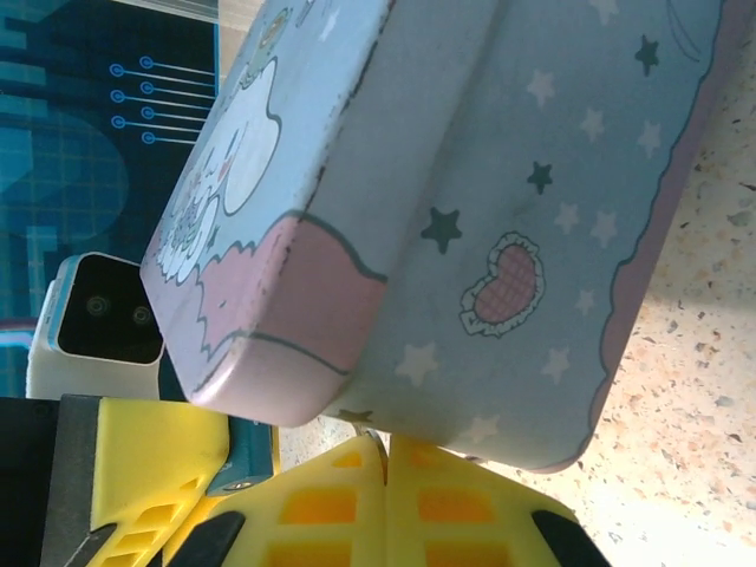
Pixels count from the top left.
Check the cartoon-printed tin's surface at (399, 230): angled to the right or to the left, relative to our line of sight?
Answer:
right
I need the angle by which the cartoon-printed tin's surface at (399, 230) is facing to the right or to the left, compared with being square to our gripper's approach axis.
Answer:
right by 25°
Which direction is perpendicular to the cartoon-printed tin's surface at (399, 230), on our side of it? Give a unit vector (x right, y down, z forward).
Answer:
(0.41, 0.22, -0.89)
